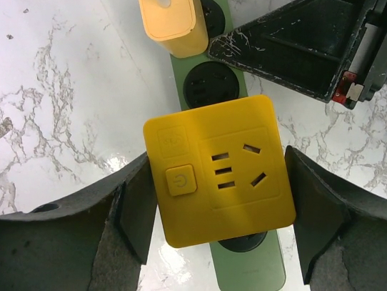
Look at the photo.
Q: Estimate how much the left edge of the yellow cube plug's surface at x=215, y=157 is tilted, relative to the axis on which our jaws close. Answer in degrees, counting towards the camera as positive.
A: -1
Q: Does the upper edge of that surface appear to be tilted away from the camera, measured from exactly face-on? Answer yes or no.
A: No
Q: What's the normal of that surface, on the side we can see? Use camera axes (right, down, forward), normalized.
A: x=-0.14, y=0.13, z=-0.98
